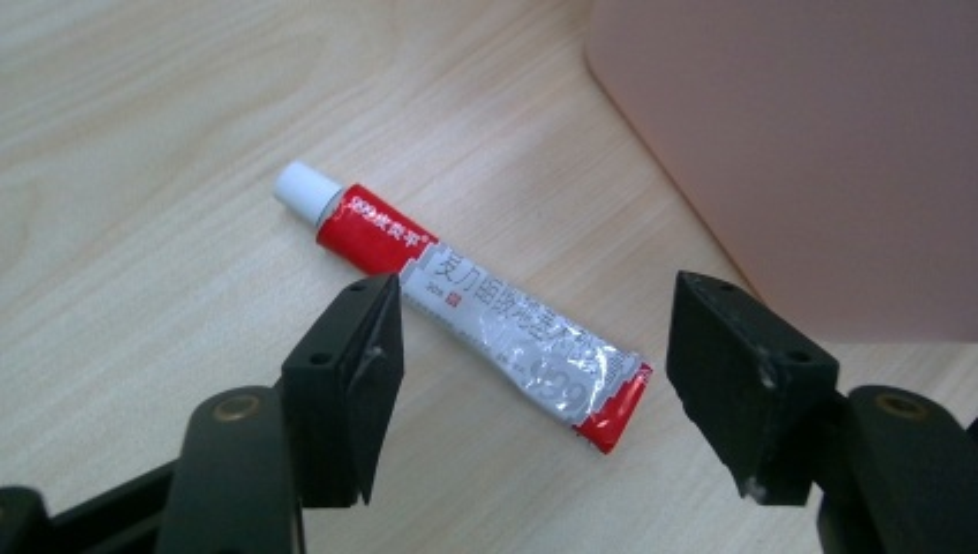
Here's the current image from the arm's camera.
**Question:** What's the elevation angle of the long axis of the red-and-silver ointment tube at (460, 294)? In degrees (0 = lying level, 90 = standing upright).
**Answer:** 5 degrees

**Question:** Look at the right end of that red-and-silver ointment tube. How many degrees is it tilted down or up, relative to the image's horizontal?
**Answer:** Down by 35 degrees

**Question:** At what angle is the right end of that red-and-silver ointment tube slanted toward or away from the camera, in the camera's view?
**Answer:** Away by 9 degrees

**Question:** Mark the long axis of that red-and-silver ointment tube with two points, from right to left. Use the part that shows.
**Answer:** (633, 415) and (284, 170)

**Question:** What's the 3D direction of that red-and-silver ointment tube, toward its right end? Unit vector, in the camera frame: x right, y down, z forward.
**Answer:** (0.80, 0.57, 0.15)

